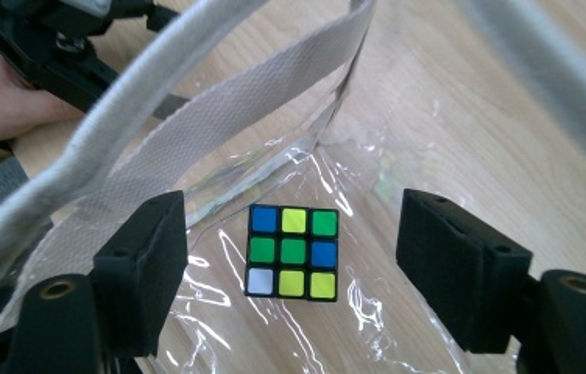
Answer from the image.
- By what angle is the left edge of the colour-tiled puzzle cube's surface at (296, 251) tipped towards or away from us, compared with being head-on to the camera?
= towards by 3 deg
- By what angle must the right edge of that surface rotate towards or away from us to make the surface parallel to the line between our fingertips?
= turn it away from us by 3 deg
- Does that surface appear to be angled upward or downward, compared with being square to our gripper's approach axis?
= up
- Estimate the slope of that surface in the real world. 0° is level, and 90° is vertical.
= 1 deg
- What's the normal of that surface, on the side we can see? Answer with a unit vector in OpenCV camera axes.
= [0.04, -0.18, -0.98]
